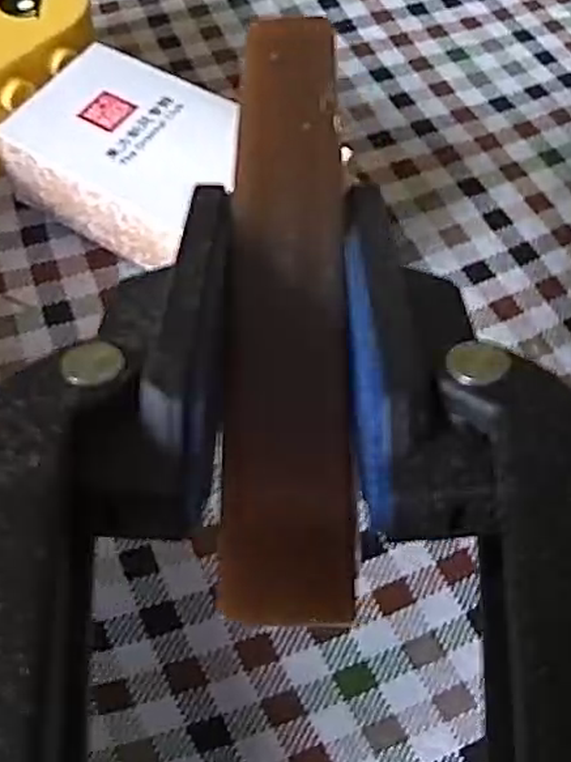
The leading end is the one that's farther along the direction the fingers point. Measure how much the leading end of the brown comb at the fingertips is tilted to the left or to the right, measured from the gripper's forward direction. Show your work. Ends: upper (282,19); lower (289,626)
Axis, lower to upper (right, down, forward): [-0.01, -0.94, 0.34]
Fingers: [-0.01, -0.67, 0.74]
Result: 0 deg.
